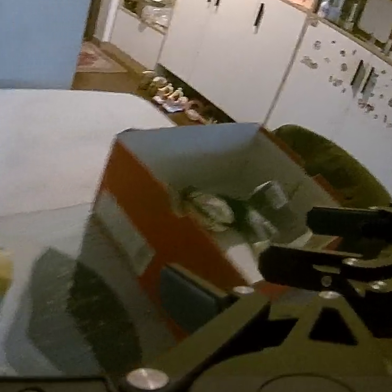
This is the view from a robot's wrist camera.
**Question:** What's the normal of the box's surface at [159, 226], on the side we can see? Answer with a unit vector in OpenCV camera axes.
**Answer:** x=-0.66, y=0.15, z=-0.74

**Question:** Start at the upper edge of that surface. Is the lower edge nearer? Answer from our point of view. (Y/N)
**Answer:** N

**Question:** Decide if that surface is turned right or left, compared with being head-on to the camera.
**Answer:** Left.

